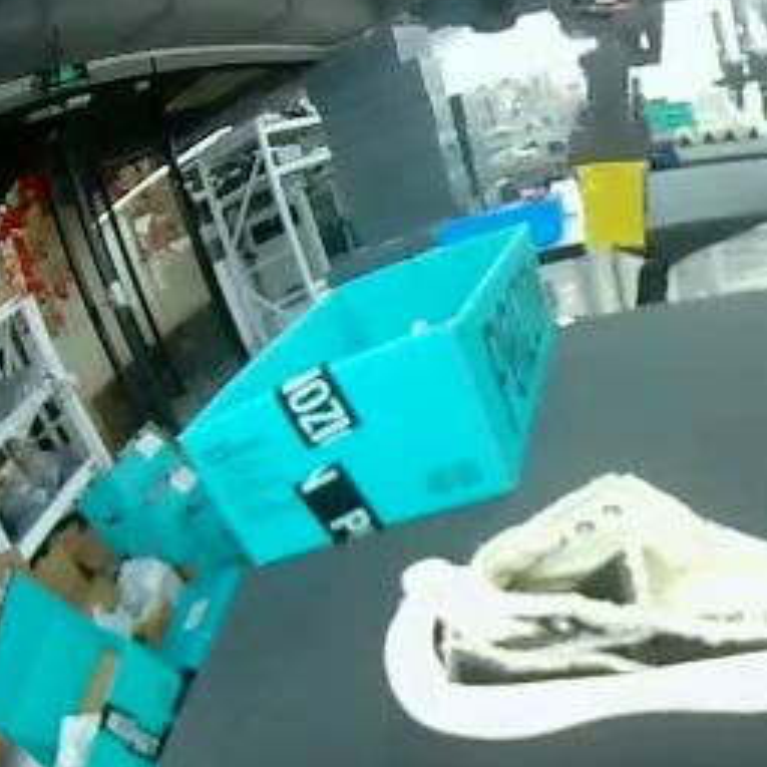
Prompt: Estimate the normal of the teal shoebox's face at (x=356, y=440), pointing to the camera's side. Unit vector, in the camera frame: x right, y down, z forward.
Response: x=-0.27, y=0.42, z=-0.87

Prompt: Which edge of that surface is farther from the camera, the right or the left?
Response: Left

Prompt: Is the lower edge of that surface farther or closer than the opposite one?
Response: Farther

